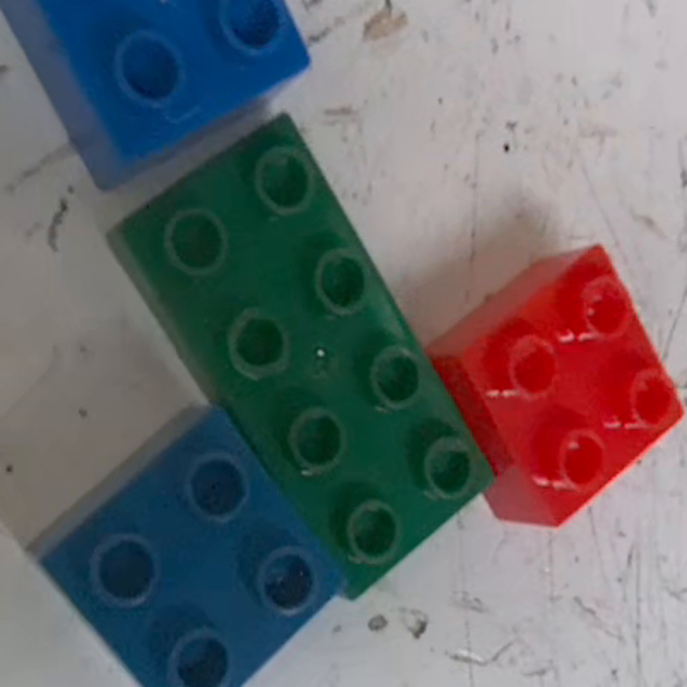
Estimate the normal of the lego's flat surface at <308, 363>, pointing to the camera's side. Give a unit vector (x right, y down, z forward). (0.35, -0.08, -0.93)
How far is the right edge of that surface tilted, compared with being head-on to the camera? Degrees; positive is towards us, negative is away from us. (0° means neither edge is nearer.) -19
